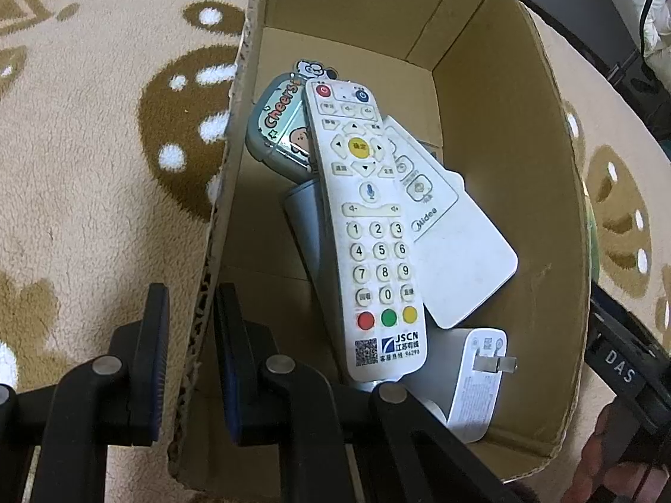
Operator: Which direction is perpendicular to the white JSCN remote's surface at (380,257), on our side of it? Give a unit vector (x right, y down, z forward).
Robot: [0.39, -0.26, -0.88]
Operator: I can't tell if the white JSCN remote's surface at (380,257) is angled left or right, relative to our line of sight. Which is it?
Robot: right
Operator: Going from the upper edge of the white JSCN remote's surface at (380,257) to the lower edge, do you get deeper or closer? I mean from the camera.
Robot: closer
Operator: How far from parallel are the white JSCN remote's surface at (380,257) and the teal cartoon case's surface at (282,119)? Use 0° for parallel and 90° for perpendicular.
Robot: 13°
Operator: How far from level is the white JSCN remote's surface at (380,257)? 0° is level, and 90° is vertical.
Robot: 9°
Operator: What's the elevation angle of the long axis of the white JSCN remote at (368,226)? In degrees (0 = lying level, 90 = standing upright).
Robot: 1°
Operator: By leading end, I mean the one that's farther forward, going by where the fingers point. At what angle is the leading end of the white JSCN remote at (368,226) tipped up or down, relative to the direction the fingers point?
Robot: 52° up
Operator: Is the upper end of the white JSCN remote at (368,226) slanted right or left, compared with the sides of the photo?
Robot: left
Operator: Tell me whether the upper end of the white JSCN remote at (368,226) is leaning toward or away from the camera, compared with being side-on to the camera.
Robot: away from the camera
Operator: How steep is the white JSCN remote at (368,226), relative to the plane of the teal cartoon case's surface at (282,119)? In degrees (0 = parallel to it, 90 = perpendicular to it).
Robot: 9°
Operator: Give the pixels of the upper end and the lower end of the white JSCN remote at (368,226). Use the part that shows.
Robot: (331,74) and (385,381)
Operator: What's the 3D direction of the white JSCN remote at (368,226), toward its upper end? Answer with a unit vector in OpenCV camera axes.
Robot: [-0.14, -0.96, 0.23]
